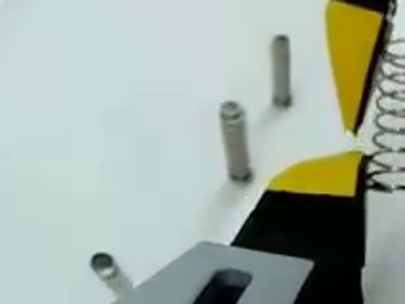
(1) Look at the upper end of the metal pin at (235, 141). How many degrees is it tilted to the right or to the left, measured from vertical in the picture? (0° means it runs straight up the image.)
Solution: Left by 8 degrees
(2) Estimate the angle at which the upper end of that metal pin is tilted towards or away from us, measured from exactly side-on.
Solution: Towards by 47 degrees
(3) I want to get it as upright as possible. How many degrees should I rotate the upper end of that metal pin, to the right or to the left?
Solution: Turn it left by 2 degrees
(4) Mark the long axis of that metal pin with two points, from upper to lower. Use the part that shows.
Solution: (230, 101) and (241, 181)
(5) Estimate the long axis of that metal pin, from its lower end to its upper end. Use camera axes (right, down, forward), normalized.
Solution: [-0.12, -0.67, -0.74]
